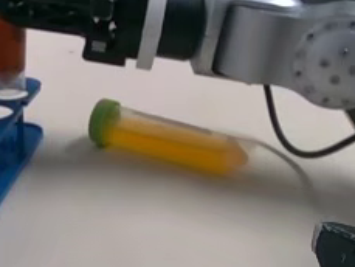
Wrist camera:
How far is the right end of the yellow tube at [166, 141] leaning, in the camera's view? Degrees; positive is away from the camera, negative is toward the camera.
-14

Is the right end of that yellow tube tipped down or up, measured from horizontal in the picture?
Down

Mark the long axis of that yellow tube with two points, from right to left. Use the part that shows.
[246, 162] and [89, 120]

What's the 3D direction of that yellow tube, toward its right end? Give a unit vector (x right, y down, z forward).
(0.94, 0.26, -0.23)

